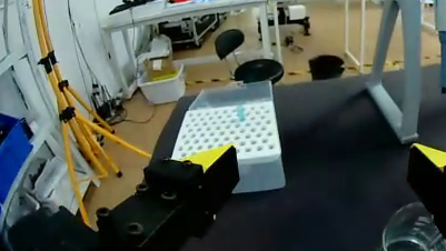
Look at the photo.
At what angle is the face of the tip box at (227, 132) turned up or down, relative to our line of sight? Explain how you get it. Normal (right, down, forward): (-0.20, -0.77, -0.61)
Result: 50° up.
